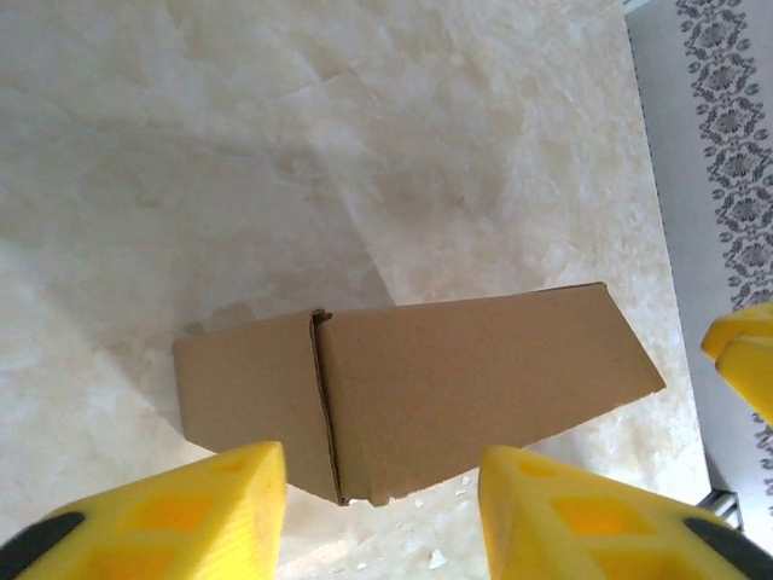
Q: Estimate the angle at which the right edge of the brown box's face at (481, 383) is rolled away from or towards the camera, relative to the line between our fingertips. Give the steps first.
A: Normal (right, down, forward): x=0.50, y=-0.44, z=-0.75
Line between the fingertips: x=1.00, y=0.01, z=0.01
Result: 29 degrees away from the camera.
